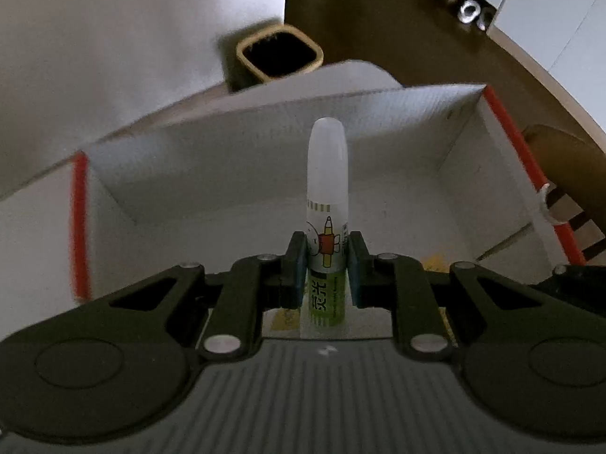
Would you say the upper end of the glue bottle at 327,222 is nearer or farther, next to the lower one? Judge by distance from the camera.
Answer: Nearer
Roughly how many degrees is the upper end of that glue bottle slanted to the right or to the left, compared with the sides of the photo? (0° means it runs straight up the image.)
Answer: 0 degrees
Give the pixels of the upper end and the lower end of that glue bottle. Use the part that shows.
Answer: 328,117 and 326,327
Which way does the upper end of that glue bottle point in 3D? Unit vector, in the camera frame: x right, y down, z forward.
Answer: (-0.01, -0.95, -0.32)
